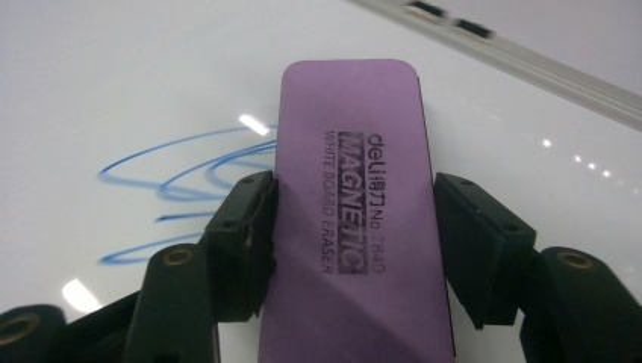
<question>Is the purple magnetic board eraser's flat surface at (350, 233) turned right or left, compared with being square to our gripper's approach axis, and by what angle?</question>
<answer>Left by 4°</answer>
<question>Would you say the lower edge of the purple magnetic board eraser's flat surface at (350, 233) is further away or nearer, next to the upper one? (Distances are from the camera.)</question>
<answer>Nearer</answer>
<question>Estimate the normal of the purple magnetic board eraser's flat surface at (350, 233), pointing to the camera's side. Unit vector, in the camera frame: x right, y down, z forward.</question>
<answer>[-0.04, -0.35, -0.94]</answer>
